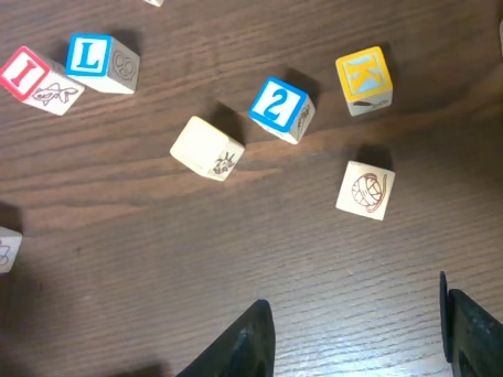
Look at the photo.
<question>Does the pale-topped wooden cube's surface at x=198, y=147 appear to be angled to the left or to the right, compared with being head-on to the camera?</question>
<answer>to the left</answer>
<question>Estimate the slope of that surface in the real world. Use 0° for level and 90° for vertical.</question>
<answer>2°</answer>
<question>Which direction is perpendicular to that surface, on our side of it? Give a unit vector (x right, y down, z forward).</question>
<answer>[-0.34, -0.08, -0.94]</answer>
